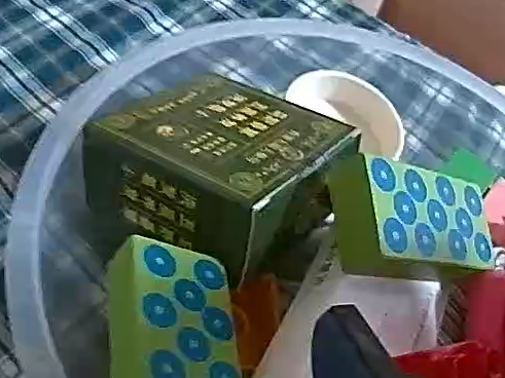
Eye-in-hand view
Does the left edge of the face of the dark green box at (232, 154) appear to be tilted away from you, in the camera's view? no
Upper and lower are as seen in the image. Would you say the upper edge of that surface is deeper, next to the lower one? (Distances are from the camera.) yes
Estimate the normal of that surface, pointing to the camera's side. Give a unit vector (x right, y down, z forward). x=0.17, y=-0.83, z=-0.54
